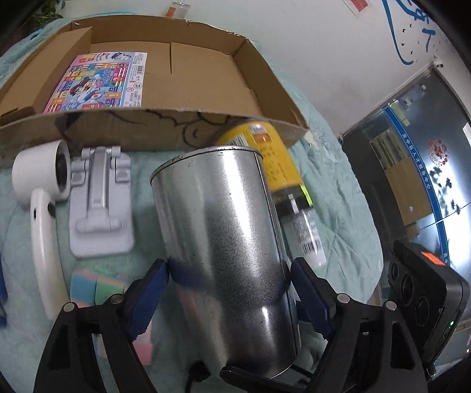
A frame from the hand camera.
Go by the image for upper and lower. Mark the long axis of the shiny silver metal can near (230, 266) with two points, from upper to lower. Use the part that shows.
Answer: (205, 148) and (257, 380)
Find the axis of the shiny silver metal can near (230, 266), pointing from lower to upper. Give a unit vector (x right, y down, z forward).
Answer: x=-0.22, y=-0.95, z=0.21
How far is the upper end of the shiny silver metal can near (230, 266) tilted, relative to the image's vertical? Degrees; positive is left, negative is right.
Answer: 13
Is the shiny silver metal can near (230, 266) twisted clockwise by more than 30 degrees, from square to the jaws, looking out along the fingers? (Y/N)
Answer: N
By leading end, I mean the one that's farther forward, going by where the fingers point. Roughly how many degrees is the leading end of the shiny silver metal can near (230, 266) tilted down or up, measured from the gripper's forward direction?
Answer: Up by 65 degrees.
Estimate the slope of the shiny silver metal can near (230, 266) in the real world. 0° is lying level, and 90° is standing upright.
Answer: 6 degrees.
